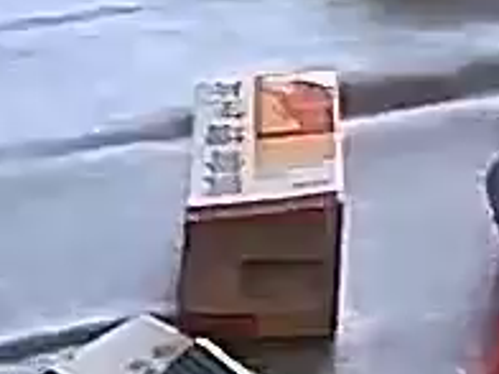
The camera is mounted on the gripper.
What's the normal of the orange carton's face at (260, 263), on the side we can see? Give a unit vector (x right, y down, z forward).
x=-0.02, y=0.47, z=-0.88
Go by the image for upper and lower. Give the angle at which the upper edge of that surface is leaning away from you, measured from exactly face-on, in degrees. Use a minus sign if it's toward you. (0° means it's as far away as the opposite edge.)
-31
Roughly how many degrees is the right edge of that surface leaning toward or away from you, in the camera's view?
1° toward
